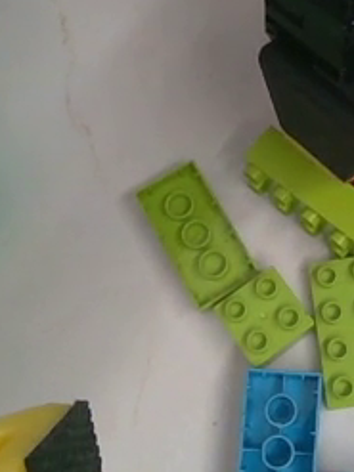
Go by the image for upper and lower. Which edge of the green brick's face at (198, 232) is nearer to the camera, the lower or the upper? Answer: The lower edge.
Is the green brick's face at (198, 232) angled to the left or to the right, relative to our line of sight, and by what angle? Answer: To the left by 8 degrees.
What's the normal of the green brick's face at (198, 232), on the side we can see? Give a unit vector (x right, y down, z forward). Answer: [-0.15, -0.25, -0.96]
